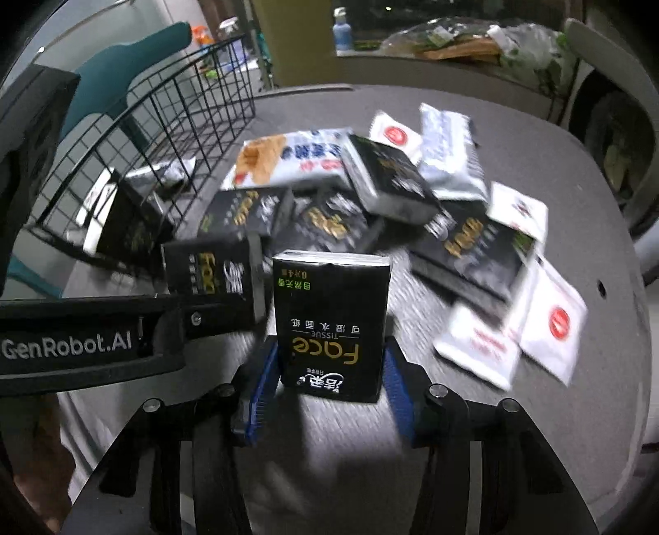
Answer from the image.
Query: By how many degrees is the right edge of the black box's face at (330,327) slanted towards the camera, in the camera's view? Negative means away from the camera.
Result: 10
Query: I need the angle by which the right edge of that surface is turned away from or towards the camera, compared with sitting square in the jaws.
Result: towards the camera by 10°
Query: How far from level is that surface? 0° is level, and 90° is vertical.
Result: 40°
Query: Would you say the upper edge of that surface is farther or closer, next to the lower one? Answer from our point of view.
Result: closer
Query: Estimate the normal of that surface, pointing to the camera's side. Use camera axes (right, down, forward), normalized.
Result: (-0.16, 0.20, -0.97)
